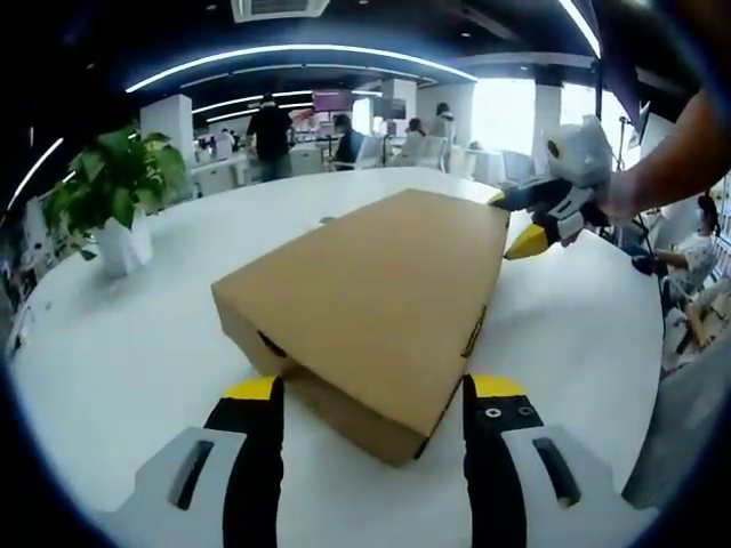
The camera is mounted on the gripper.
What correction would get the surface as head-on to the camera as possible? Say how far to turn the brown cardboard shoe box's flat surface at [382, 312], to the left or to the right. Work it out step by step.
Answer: Normal (right, down, forward): (-0.01, -0.82, -0.57)
Result: Turn it left by 3°.
